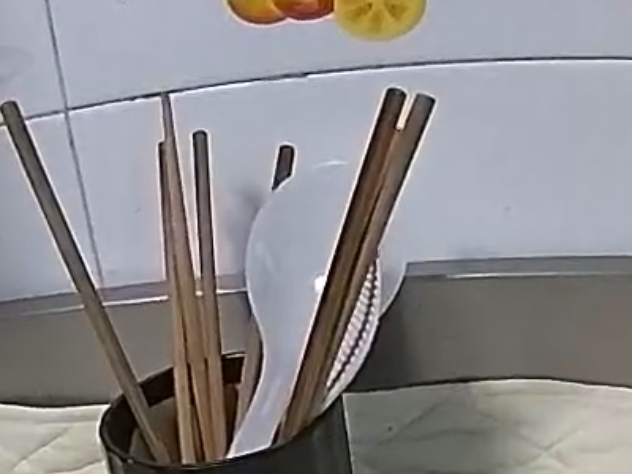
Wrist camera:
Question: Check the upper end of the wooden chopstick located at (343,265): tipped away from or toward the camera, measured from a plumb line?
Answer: away

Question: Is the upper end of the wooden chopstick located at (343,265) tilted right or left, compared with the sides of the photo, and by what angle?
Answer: 16° right

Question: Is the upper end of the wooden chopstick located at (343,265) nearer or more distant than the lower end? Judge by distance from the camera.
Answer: nearer

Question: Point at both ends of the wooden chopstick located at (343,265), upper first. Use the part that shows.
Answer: (396,86) and (292,445)

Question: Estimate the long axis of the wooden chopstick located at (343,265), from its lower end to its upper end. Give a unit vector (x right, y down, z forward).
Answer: x=0.26, y=-0.95, z=-0.15

